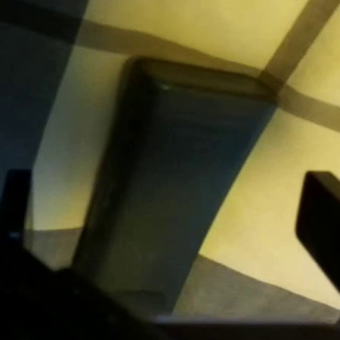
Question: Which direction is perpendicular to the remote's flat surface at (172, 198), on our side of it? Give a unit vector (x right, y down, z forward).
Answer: (0.28, 0.58, -0.77)

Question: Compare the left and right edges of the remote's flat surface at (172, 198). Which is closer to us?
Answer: the left edge

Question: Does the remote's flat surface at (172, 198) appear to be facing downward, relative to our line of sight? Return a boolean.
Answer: true

